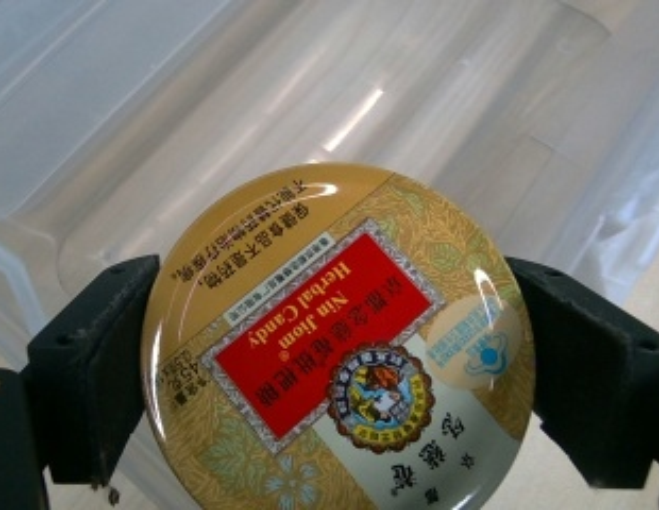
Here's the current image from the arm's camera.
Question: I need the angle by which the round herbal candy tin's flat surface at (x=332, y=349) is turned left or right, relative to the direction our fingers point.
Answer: Right by 1°

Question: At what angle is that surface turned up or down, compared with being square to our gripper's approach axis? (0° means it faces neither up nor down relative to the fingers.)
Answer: Up by 30°

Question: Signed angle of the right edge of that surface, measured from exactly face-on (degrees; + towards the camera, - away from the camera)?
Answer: -6

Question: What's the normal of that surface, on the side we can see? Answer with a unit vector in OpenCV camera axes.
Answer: x=0.10, y=-0.21, z=-0.97

